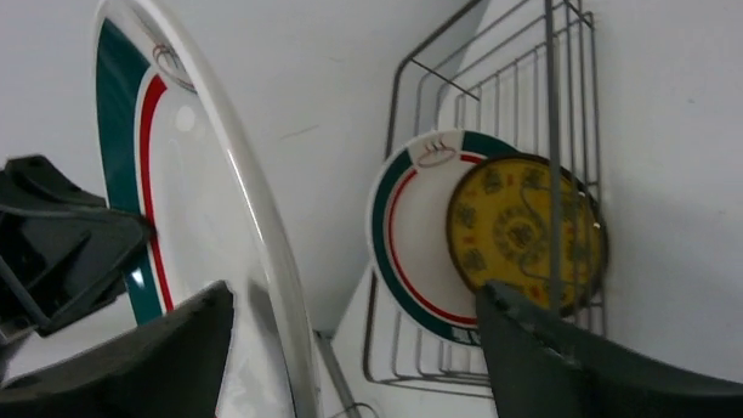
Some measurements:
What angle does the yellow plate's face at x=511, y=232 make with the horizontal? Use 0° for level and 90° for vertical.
66°
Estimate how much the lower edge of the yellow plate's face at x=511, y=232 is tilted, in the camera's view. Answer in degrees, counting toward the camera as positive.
6
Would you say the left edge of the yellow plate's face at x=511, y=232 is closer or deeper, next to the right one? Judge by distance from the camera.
closer
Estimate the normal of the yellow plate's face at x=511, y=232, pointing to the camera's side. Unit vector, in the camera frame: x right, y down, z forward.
(0.08, -0.14, -0.99)
